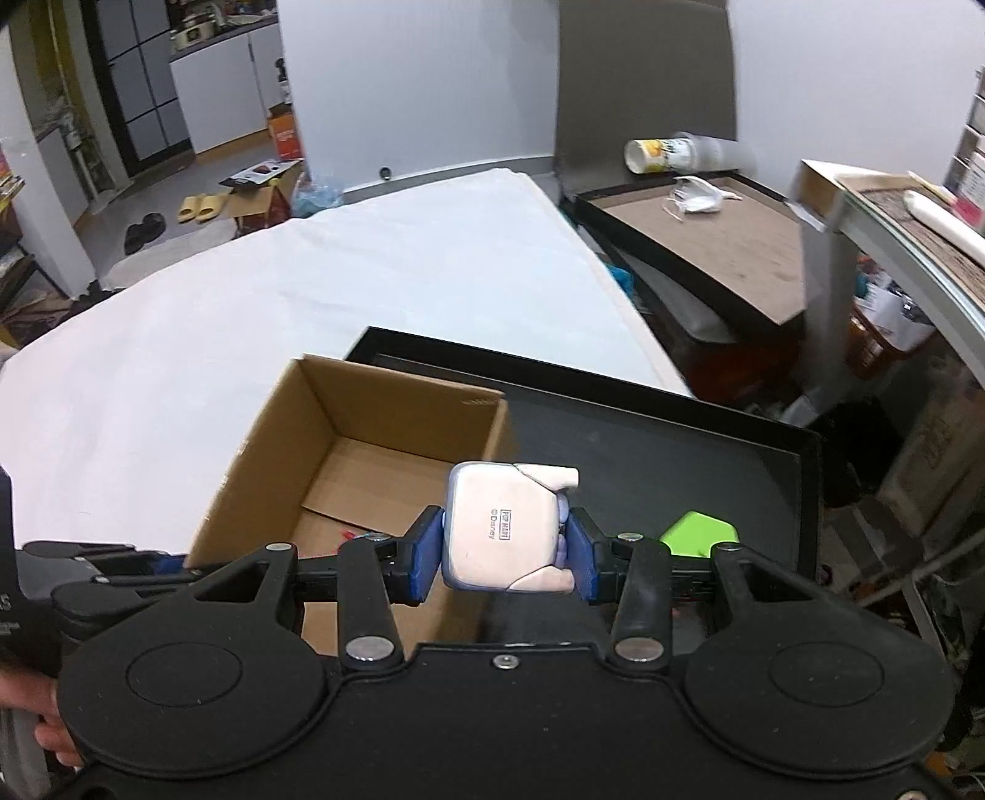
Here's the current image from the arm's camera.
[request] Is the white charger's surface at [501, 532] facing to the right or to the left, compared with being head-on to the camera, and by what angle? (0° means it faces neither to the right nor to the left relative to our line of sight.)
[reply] 1 degree right
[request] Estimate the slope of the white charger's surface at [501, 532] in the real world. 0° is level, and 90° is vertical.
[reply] 17 degrees
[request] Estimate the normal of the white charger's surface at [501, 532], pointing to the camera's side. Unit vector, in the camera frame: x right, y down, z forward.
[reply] x=-0.01, y=-0.36, z=-0.93
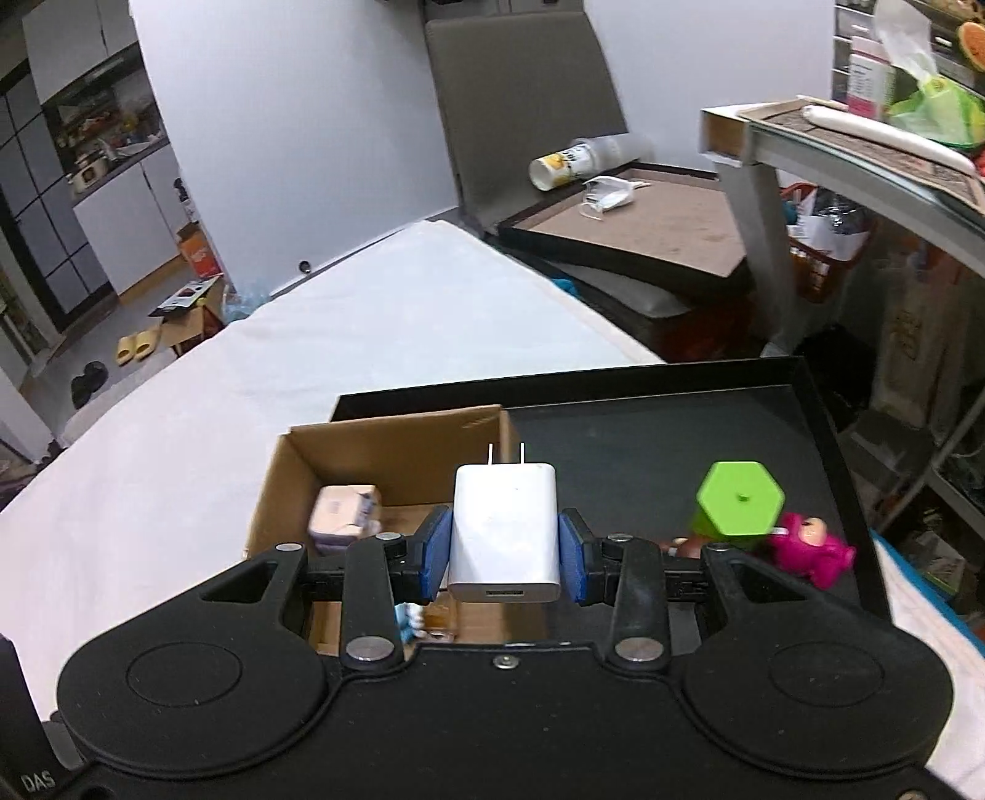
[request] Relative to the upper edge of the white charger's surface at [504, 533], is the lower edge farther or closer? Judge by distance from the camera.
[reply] closer
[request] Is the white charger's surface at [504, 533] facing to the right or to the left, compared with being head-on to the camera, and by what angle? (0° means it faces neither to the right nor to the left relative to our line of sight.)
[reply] 5 degrees left
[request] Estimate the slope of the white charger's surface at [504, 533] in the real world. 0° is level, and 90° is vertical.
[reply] 10 degrees
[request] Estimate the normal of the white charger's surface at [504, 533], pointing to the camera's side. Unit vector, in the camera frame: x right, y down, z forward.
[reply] x=-0.11, y=-0.56, z=-0.82
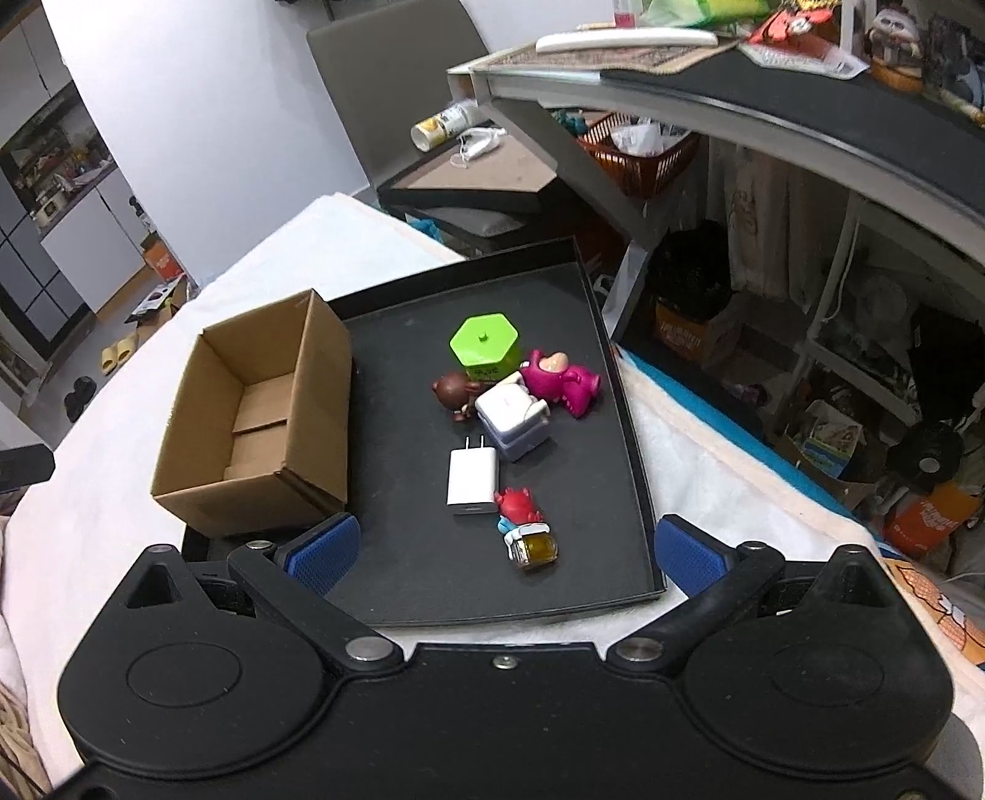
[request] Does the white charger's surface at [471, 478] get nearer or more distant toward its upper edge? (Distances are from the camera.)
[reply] more distant
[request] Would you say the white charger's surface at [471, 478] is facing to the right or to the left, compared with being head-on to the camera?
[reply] left
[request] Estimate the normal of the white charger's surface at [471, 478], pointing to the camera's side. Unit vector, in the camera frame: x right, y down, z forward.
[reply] x=-0.25, y=-0.56, z=-0.79
